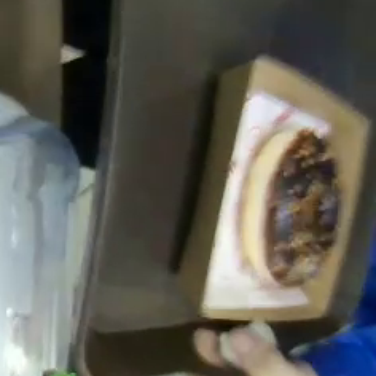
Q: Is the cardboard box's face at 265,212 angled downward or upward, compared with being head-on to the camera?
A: Down
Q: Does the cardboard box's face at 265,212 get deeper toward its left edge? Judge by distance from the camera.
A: No
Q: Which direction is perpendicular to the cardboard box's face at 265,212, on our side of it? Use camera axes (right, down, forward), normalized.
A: x=0.59, y=0.23, z=-0.77
